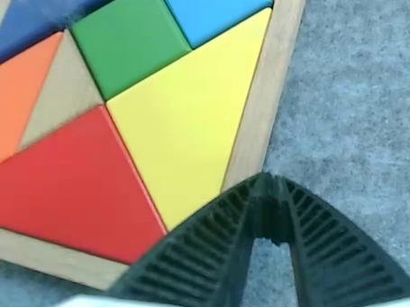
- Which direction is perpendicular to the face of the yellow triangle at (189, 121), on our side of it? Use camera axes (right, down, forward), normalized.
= [-0.25, -0.11, -0.96]
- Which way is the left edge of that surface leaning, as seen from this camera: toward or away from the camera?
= Away
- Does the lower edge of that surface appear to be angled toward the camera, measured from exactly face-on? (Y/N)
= Y
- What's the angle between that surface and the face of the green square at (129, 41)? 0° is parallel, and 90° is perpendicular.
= 2°
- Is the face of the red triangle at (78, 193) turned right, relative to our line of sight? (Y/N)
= N
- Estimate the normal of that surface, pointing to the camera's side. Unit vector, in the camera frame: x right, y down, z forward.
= [-0.27, -0.08, -0.96]
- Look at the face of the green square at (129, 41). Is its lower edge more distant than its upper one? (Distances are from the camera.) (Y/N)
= N
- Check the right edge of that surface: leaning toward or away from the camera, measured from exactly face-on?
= Toward
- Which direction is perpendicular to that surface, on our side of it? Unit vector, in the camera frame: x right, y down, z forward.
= [-0.27, -0.13, -0.95]
